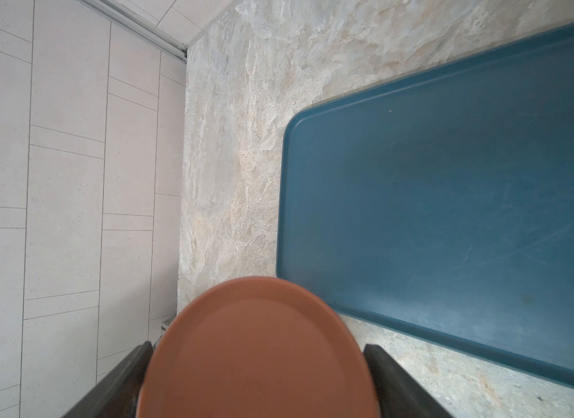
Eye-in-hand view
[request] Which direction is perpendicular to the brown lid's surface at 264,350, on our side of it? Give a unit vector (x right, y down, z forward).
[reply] x=-0.02, y=-0.44, z=-0.90
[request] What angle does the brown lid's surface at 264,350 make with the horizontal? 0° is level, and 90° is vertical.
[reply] 41 degrees.
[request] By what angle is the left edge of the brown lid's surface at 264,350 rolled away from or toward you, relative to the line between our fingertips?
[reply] Away by 8 degrees.
